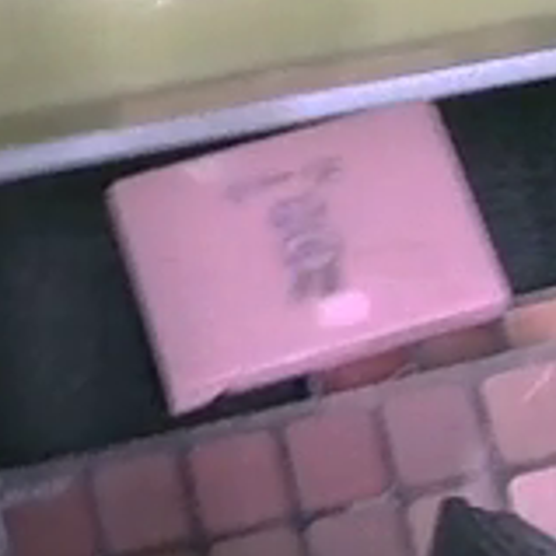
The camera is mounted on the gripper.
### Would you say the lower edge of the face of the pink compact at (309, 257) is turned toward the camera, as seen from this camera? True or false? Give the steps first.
Normal (right, down, forward): x=0.01, y=-0.38, z=-0.93
Result: True.

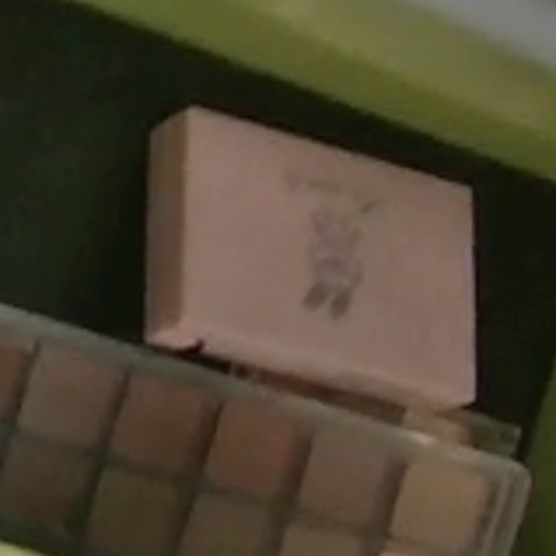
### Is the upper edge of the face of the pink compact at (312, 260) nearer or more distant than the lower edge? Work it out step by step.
Normal (right, down, forward): x=0.68, y=-0.30, z=-0.67
Result: More distant.

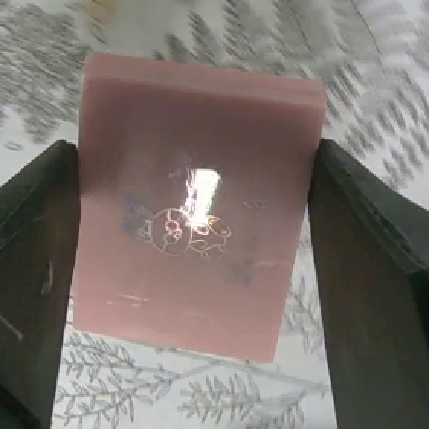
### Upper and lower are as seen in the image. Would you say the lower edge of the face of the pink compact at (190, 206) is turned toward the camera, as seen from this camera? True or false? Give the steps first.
Normal (right, down, forward): x=-0.13, y=0.53, z=-0.84
Result: False.

